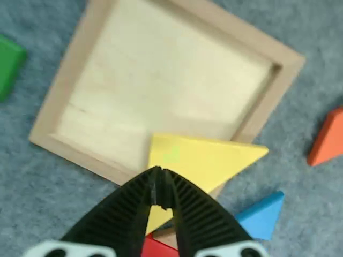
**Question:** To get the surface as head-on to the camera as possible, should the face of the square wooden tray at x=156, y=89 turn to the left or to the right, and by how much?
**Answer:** Turn it 6 degrees to the right.

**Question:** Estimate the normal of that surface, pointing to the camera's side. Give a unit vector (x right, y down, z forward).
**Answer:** (-0.03, 0.20, -0.98)

